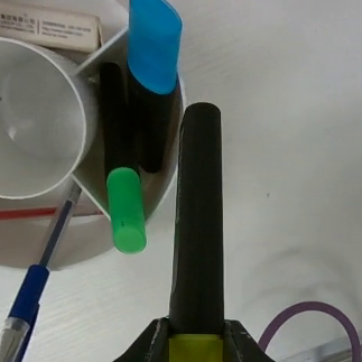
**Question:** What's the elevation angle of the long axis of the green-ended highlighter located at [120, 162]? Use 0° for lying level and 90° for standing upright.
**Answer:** 48°

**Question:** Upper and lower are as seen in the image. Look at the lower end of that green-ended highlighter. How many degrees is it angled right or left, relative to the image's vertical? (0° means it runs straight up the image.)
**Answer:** 6° right

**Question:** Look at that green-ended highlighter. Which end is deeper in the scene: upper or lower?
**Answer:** The upper end

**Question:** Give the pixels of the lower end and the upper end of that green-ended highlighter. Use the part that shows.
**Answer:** [130, 253] and [110, 63]

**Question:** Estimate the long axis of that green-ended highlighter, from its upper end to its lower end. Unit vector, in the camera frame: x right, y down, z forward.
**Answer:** x=0.14, y=0.80, z=-0.58

